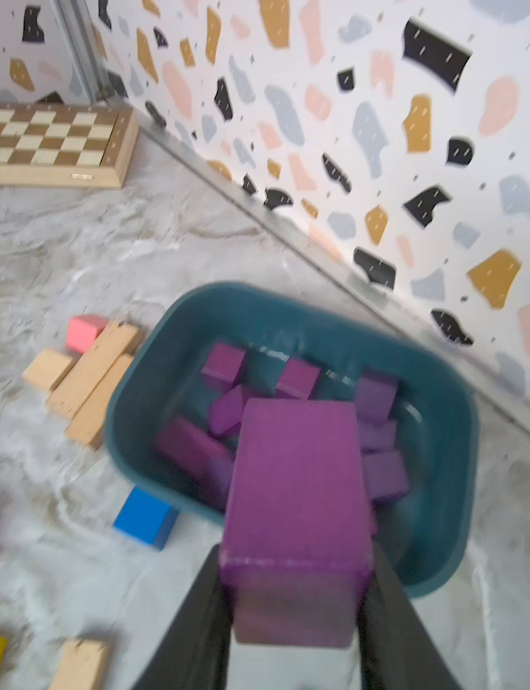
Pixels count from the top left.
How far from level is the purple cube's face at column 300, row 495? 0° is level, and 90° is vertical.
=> 17 deg
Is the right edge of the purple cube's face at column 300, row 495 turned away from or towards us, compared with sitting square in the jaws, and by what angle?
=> away from us by 2 deg
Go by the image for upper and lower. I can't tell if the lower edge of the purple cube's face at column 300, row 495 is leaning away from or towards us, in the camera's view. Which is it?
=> towards us
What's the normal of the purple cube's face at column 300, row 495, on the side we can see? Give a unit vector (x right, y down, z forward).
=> [-0.02, -0.76, -0.65]
